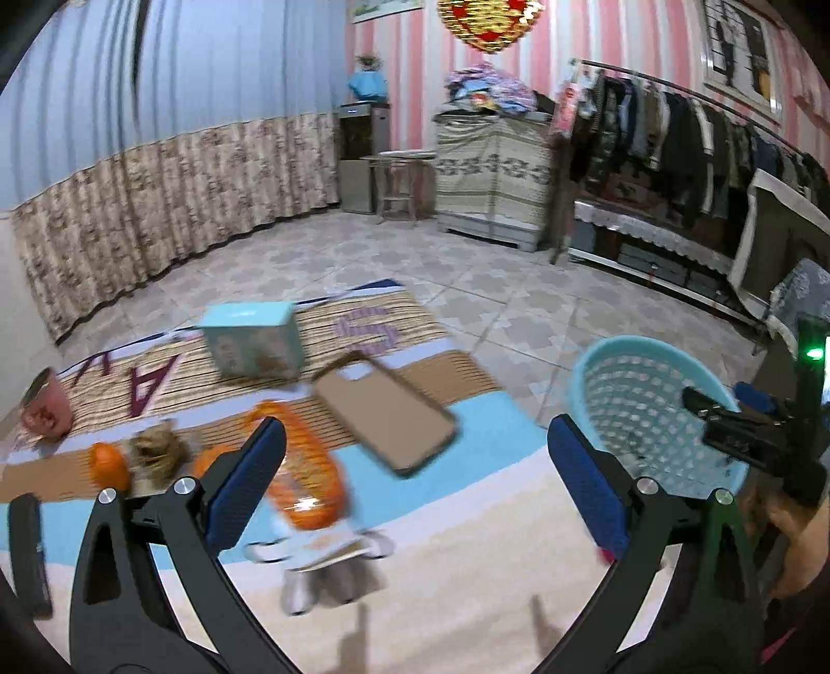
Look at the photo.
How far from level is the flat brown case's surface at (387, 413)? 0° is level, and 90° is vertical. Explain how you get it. Normal (right, down, forward): (-0.01, -0.81, -0.58)
Up: (0.00, -0.81, -0.59)
Result: 1°
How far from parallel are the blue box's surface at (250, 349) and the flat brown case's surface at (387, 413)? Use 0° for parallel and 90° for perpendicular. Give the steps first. Normal (right, down, forward): (0.01, 0.55, -0.84)
Other normal: (-0.01, -0.81, -0.58)
Result: 88°
